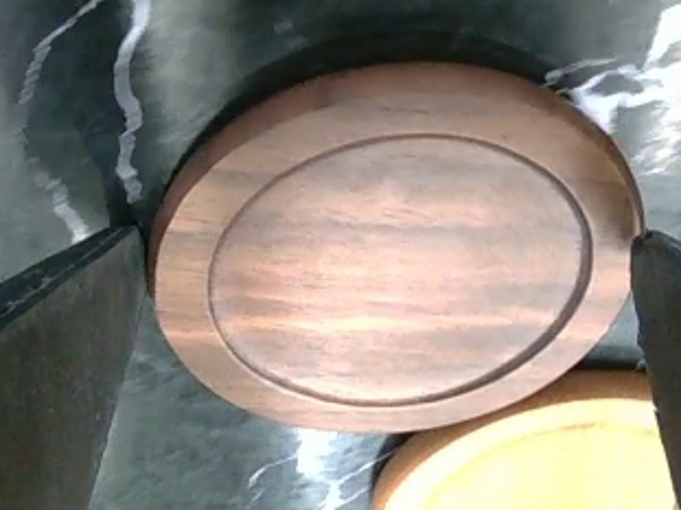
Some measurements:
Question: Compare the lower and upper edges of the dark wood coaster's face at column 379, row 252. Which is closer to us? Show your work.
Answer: Normal (right, down, forward): [0.06, 0.69, -0.72]
Result: the upper edge

